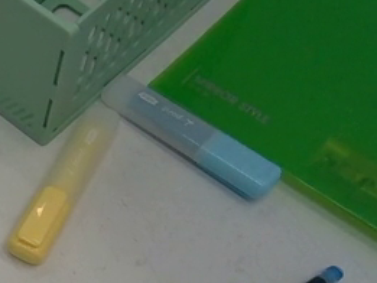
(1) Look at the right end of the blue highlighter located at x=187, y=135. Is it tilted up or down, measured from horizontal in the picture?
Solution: down
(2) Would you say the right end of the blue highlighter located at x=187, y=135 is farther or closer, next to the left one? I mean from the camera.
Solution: closer
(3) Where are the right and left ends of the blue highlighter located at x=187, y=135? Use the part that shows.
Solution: x=270, y=188 and x=108, y=84
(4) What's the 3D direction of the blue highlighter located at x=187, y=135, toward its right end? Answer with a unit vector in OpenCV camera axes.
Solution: [0.81, 0.57, -0.16]
